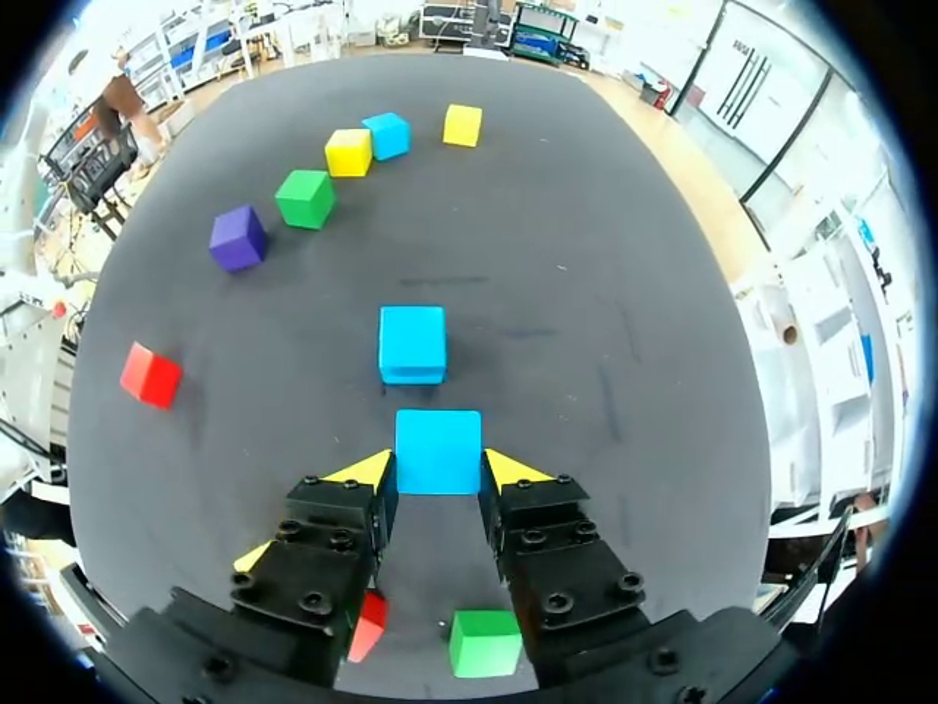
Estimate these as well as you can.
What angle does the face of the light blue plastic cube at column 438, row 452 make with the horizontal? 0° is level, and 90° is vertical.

4°

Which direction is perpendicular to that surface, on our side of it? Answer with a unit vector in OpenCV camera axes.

x=0.11, y=-0.28, z=-0.95

